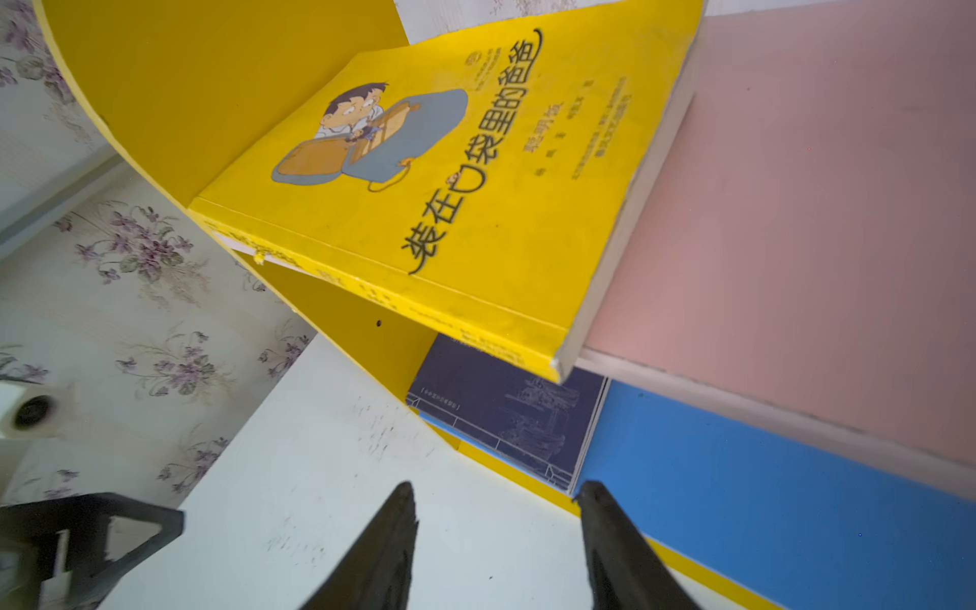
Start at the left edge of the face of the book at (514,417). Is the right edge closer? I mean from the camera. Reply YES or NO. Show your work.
Normal (right, down, forward): x=-0.32, y=-0.50, z=-0.80
Result: YES
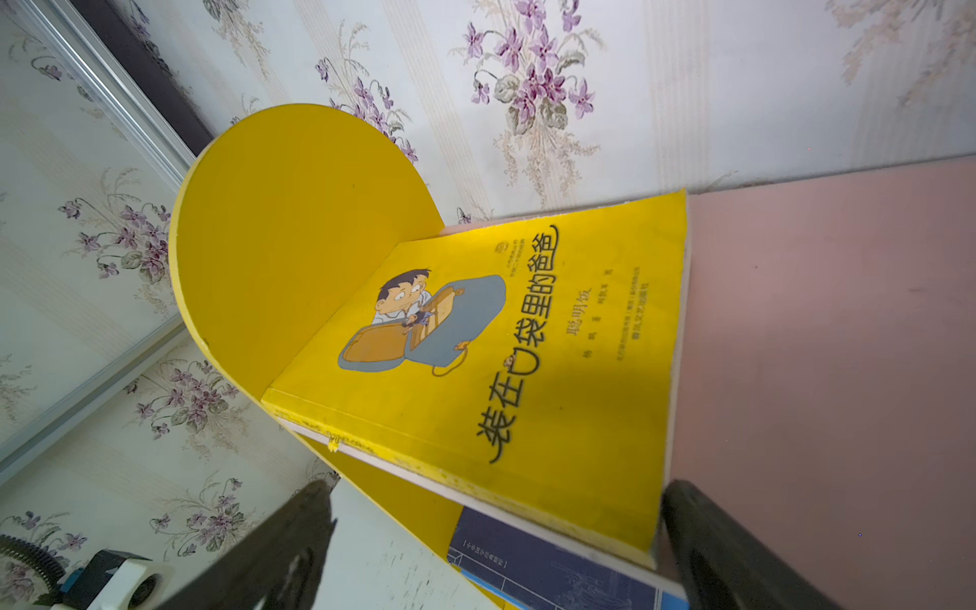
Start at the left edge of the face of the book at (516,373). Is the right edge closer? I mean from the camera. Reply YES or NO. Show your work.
Normal (right, down, forward): x=-0.40, y=-0.68, z=-0.61
Result: YES
